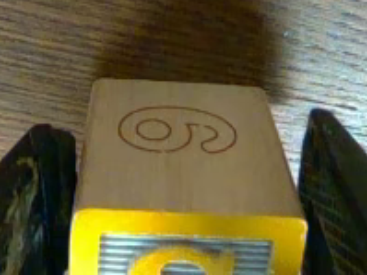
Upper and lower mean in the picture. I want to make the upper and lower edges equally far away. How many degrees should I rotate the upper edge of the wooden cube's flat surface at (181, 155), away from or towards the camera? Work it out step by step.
Normal (right, down, forward): (0.07, -0.80, -0.60)
Result: Turn it towards the camera by 52 degrees
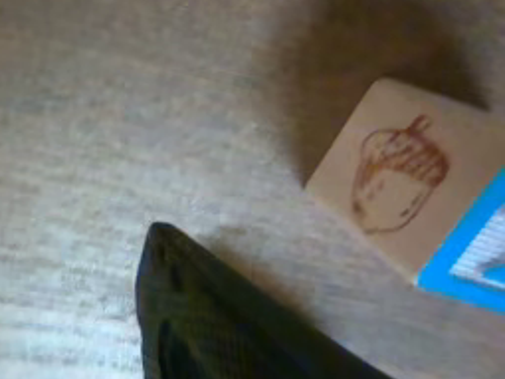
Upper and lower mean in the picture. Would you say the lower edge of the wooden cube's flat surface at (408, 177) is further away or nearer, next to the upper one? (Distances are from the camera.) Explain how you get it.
Normal (right, down, forward): (-0.74, -0.22, -0.64)
Result: Nearer
